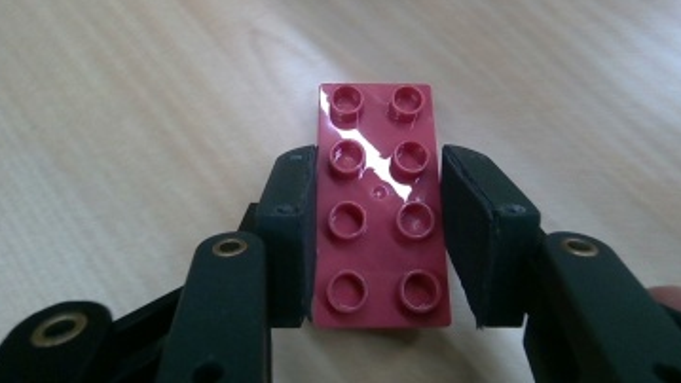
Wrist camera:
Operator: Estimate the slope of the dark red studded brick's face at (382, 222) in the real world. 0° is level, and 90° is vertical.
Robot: 2 degrees
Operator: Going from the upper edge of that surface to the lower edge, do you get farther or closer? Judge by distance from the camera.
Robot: Closer
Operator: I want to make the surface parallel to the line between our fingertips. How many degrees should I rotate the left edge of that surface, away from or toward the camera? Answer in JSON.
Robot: {"turn": "none", "degrees": 0}
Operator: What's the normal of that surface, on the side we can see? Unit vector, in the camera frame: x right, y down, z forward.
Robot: (0.00, -0.30, -0.95)
